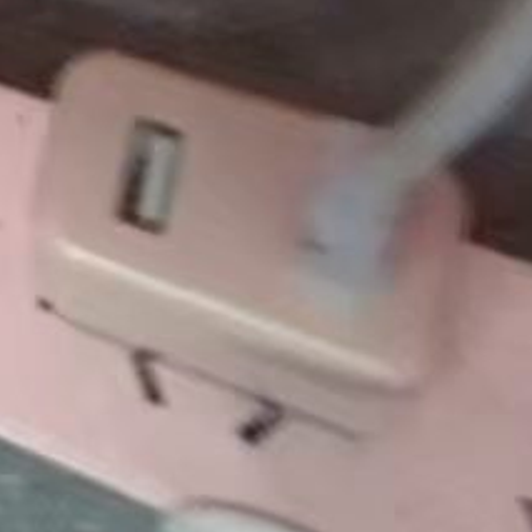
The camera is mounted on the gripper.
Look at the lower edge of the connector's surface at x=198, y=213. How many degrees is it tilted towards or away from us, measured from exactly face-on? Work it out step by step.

Normal (right, down, forward): [0.03, -0.18, -0.98]
Result: 11° towards us

